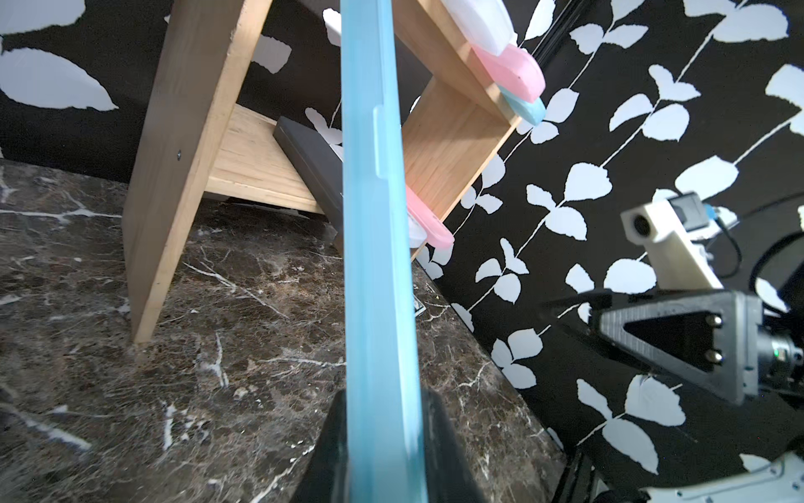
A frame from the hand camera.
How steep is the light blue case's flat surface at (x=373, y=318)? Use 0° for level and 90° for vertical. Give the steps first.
Normal (right, down, forward): (-0.15, -0.23, -0.96)
Up: (0.57, -0.73, -0.38)
Result: 63°
